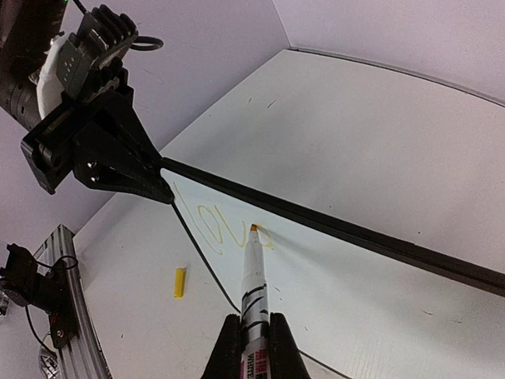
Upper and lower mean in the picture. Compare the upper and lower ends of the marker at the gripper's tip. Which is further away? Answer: upper
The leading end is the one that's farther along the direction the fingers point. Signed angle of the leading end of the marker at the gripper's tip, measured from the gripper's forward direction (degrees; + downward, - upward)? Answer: 4
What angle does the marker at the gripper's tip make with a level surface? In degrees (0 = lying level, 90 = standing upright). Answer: 24 deg
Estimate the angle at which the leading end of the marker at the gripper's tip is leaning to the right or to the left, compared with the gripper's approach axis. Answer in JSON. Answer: {"direction": "left", "degrees": 1}
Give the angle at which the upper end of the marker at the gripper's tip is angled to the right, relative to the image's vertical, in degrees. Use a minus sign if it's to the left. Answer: -1
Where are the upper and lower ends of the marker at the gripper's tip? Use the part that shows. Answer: x=254, y=224 and x=255, y=378
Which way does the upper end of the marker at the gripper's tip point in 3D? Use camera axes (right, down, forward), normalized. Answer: x=0.00, y=-0.41, z=0.91
